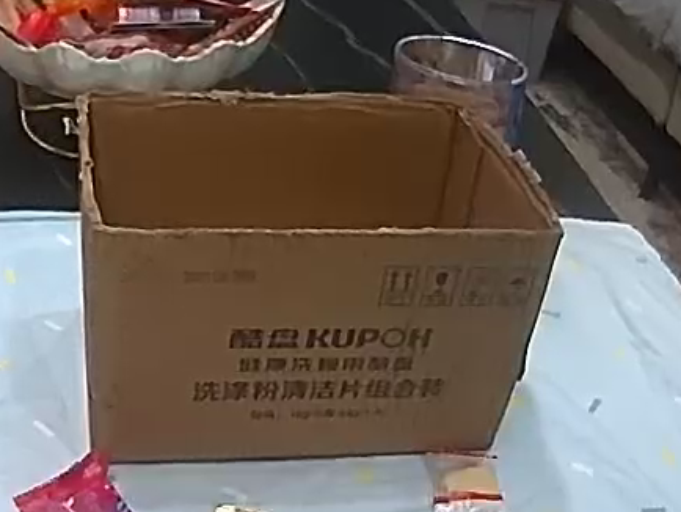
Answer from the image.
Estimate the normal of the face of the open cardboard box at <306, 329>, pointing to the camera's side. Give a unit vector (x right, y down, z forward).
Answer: (0.21, 0.58, -0.79)
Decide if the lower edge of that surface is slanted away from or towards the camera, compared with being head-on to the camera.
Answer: away
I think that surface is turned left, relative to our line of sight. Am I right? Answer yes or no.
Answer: no
